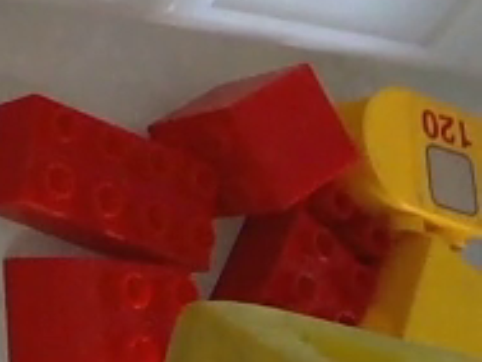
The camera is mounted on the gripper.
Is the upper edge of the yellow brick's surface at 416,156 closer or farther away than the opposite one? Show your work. Normal (right, down, forward): [0.72, -0.15, -0.68]
Result: Farther away
